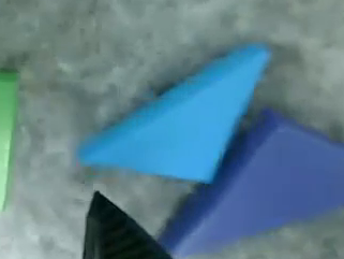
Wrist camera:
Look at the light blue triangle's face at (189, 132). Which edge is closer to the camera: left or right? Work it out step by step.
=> Normal (right, down, forward): [0.33, 0.47, -0.82]
Result: the left edge
